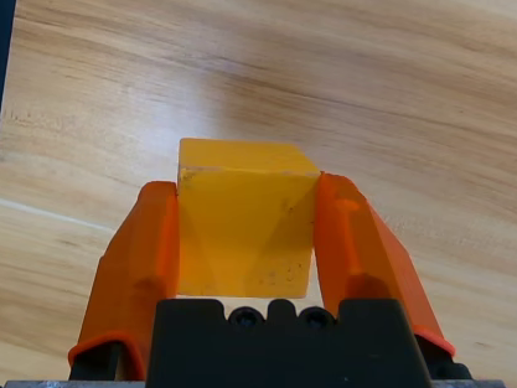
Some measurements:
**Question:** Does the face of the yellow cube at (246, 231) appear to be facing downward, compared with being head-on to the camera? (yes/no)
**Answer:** Yes.

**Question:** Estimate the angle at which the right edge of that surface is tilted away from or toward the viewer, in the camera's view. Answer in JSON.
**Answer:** {"direction": "away", "degrees": 6}

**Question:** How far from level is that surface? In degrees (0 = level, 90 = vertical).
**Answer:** 6°.

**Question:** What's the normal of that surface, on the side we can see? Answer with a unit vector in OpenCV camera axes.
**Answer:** x=0.11, y=0.38, z=-0.92

